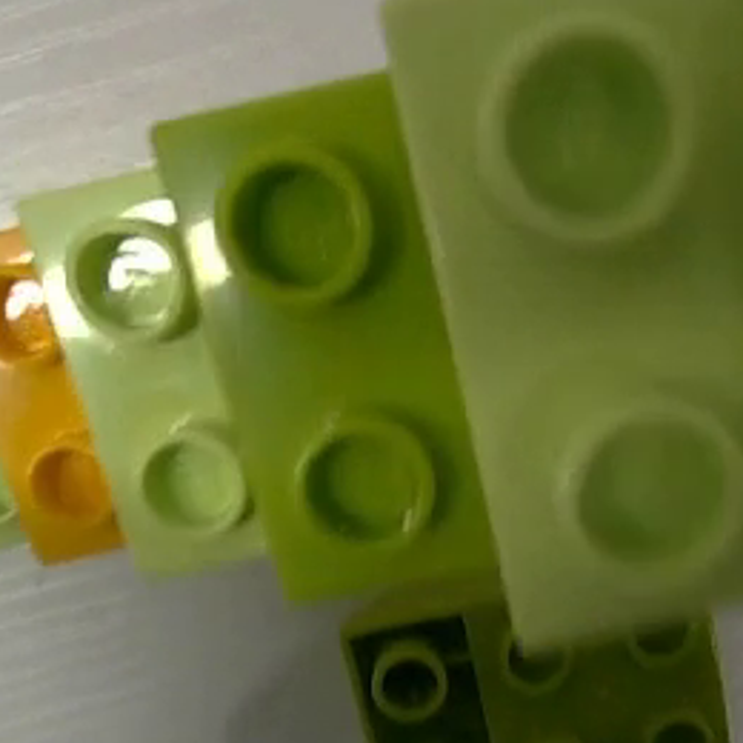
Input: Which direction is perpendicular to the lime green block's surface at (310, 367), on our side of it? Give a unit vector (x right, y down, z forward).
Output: [-0.17, 0.08, -0.98]
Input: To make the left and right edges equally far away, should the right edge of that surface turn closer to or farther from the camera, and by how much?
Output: turn it farther from the camera by 13 deg
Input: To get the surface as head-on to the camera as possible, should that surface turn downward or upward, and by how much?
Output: turn it up by 5 deg
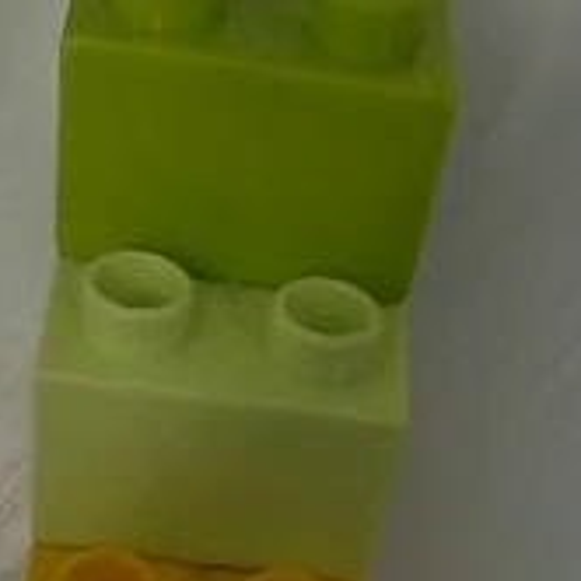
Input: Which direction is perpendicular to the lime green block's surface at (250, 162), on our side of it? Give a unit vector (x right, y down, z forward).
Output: [-0.02, 0.46, -0.89]
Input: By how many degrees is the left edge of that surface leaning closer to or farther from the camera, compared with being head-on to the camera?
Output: farther by 2 deg
